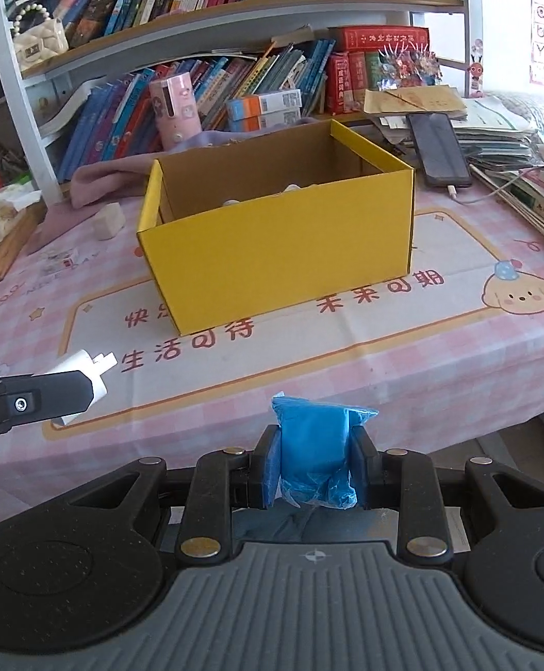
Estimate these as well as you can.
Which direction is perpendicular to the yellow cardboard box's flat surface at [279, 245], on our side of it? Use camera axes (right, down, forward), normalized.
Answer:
x=0.22, y=0.68, z=-0.70
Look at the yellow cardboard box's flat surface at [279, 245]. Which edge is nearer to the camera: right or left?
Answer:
the left edge
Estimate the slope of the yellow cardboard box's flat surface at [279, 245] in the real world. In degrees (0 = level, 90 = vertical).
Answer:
89°
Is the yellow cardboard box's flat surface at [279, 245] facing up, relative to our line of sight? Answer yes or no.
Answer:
no
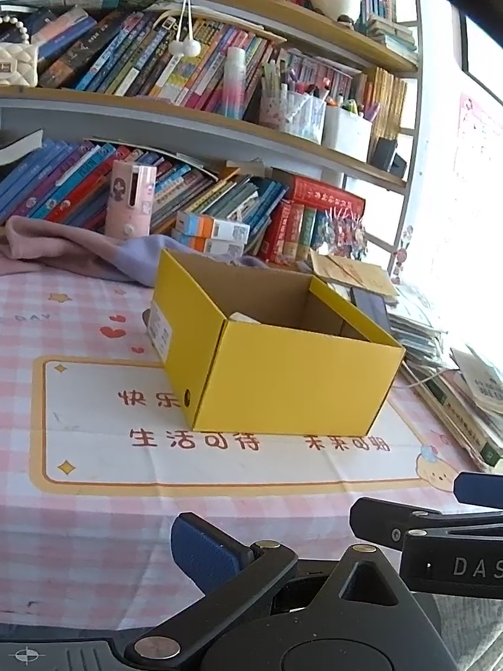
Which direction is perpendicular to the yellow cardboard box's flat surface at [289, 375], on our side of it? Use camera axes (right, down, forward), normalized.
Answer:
x=0.39, y=0.47, z=-0.79
